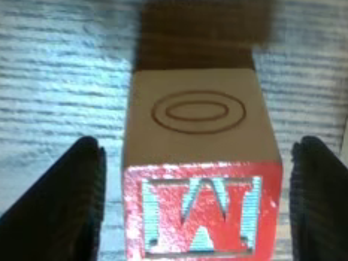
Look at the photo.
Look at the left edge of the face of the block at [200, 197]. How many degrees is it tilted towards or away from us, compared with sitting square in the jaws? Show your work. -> Normal (right, down, forward): x=0.02, y=0.58, z=-0.81
Line between the fingertips: x=1.00, y=0.01, z=-0.03
Result: Towards us by 3 deg.
